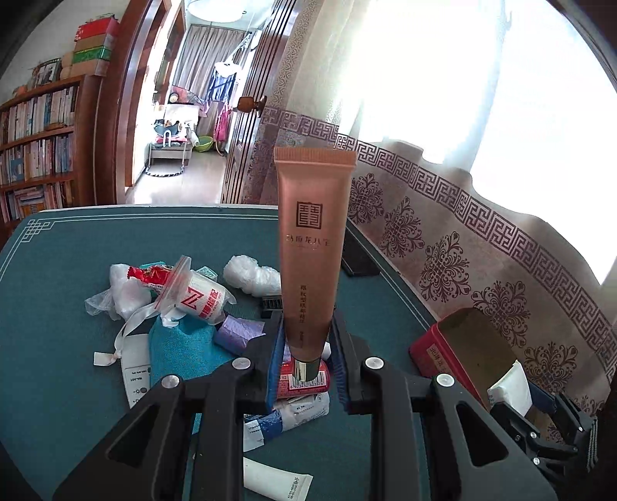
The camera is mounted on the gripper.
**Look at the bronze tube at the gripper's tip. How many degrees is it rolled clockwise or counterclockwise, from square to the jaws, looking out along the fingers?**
1 deg clockwise

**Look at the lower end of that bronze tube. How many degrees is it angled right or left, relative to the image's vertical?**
3 deg left

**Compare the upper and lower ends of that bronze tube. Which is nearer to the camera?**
upper

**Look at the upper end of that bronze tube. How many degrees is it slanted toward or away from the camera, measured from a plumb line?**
2 deg away

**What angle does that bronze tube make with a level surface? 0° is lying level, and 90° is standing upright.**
73 deg

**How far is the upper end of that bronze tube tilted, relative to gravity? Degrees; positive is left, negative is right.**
17

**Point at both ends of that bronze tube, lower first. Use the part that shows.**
(303, 379) and (314, 147)

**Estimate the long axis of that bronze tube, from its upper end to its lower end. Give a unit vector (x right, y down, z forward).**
(-0.04, 0.88, 0.47)

